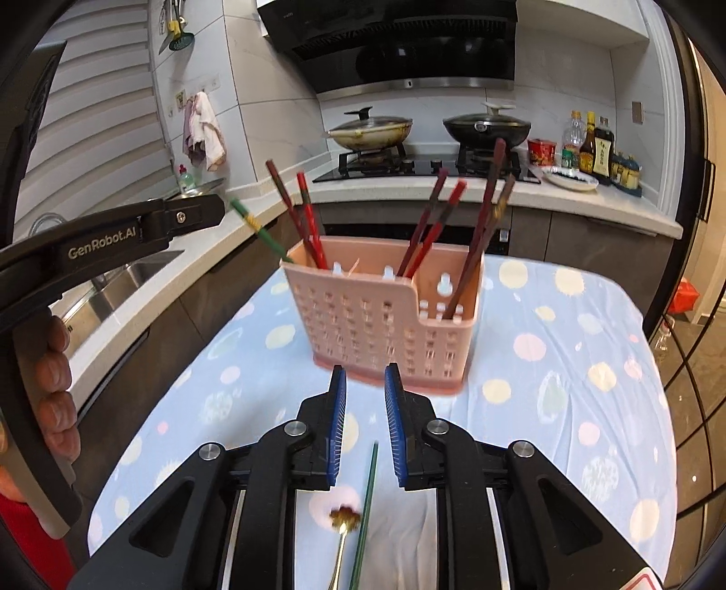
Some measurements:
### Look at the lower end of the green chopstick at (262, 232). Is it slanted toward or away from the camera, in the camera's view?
away from the camera

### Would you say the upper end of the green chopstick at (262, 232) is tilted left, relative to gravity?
yes

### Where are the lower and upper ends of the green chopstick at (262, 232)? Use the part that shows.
(292, 264) and (232, 200)

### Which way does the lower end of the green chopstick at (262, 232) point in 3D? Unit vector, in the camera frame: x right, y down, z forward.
(0.53, 0.62, 0.58)

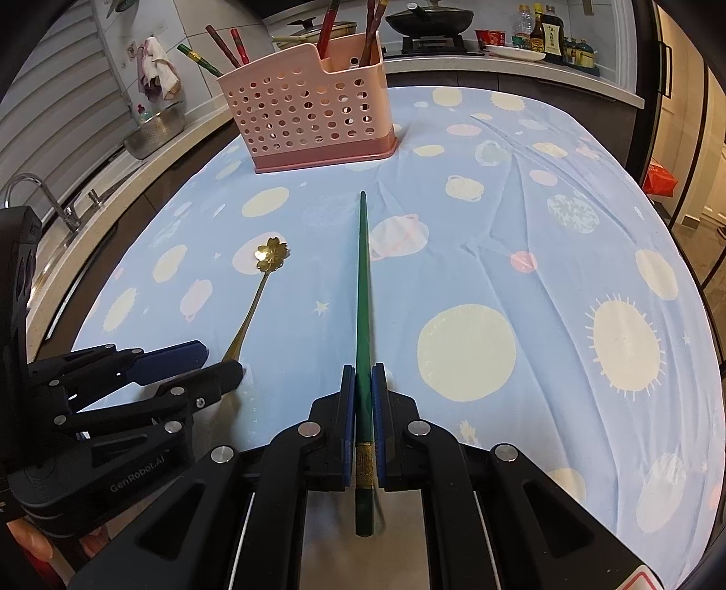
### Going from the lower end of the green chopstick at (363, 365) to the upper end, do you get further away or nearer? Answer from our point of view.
further away

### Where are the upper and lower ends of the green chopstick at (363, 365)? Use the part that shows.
(363, 192) and (364, 536)

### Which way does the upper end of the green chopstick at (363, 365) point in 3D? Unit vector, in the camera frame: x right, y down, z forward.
(0.00, -0.69, 0.72)

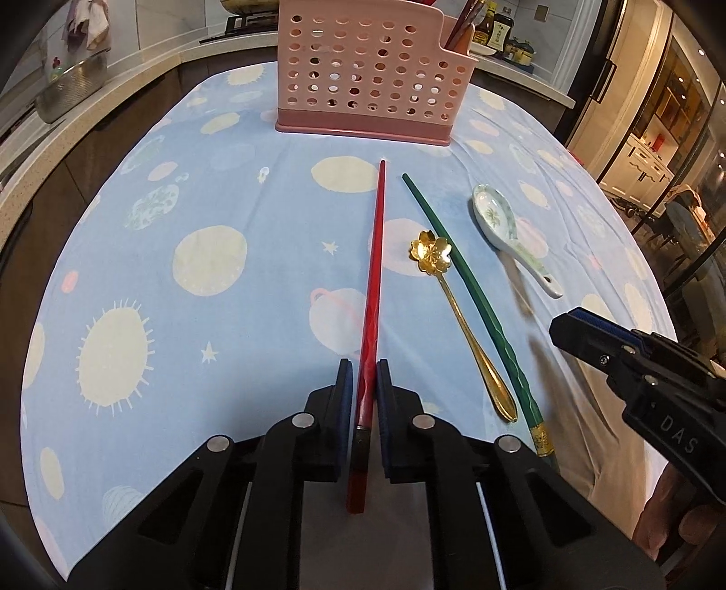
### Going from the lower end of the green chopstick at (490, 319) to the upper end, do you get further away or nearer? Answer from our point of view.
further away

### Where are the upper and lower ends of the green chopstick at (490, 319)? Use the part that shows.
(403, 174) and (552, 474)

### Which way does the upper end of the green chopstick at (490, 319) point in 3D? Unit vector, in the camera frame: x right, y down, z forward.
(-0.30, -0.83, 0.47)

